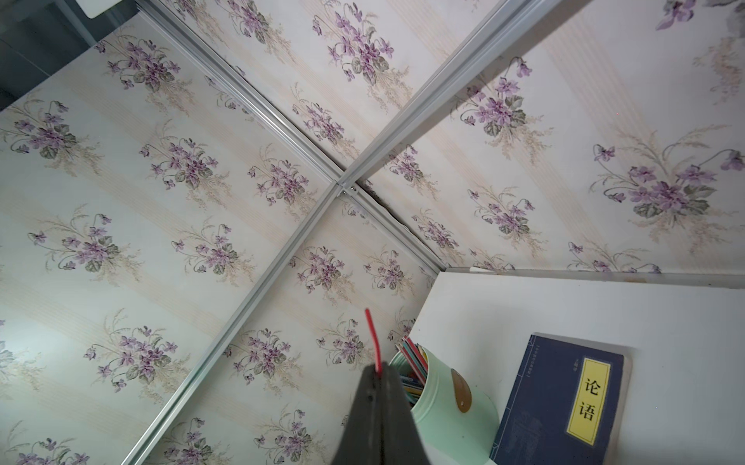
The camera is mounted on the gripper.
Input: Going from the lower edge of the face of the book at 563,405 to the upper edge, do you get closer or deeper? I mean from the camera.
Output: Deeper.
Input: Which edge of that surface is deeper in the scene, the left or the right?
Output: Left.
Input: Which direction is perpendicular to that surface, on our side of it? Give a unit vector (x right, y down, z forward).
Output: [-0.77, -0.60, -0.23]
